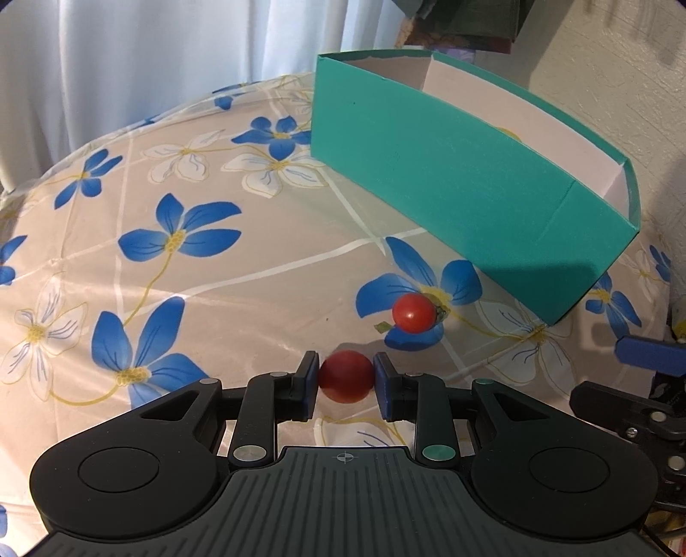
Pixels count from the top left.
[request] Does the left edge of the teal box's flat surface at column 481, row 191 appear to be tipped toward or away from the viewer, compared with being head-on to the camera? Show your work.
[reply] Normal (right, down, forward): [-0.69, 0.53, -0.49]
Result: Away.
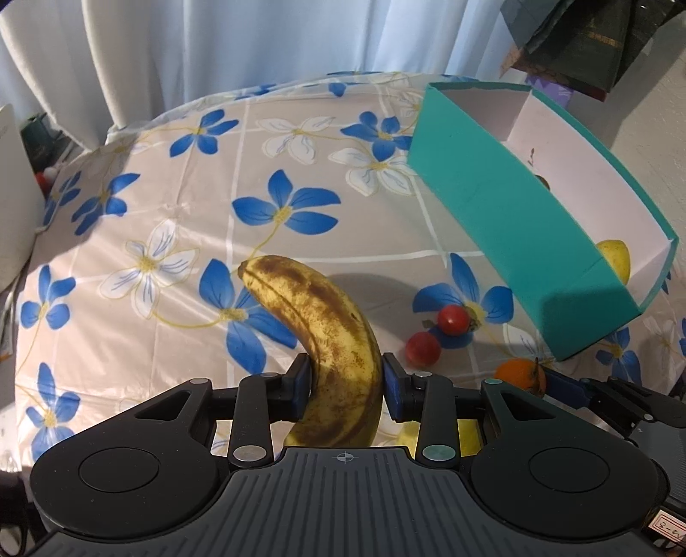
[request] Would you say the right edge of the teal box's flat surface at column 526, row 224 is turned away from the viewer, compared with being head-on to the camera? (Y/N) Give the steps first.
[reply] Normal (right, down, forward): [-0.88, 0.38, -0.27]
Result: N
